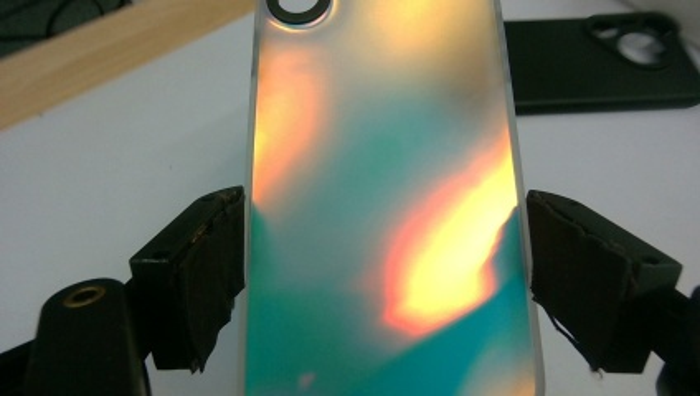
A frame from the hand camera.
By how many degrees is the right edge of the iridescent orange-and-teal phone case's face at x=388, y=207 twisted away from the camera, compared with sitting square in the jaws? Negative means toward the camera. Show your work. Normal (right, down, forward): (-0.05, -0.18, -0.98)
Line between the fingertips: (1.00, 0.00, 0.00)
Result: -3
